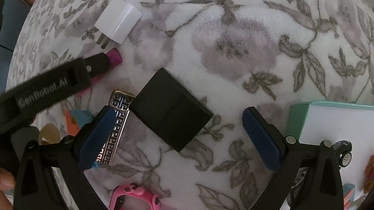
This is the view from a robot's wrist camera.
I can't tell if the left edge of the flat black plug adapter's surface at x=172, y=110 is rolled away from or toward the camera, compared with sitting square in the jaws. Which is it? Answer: away
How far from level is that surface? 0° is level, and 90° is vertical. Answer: 7°
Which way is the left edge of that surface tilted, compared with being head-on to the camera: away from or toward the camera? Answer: away
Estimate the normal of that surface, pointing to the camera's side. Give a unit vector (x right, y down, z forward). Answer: (-0.14, 0.07, -0.99)
